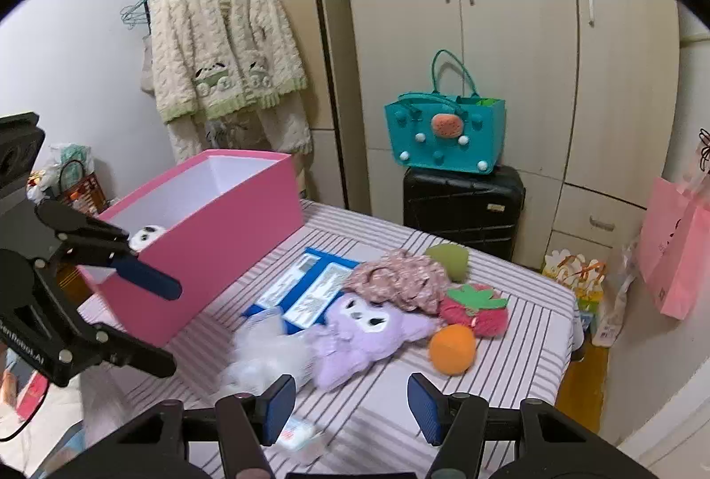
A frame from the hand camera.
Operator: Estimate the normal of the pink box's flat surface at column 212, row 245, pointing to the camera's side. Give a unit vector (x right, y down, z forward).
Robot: [0.84, 0.26, -0.49]
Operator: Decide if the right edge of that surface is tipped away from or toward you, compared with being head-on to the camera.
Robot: away
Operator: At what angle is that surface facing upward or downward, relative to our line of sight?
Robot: down by 16°
